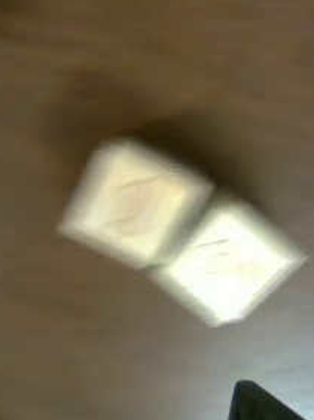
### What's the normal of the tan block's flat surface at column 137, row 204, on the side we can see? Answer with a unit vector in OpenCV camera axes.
x=0.05, y=0.18, z=-0.98

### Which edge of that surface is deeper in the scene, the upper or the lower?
The lower edge.

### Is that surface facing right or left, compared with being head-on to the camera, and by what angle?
0 deg.

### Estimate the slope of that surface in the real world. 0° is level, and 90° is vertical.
2 deg.

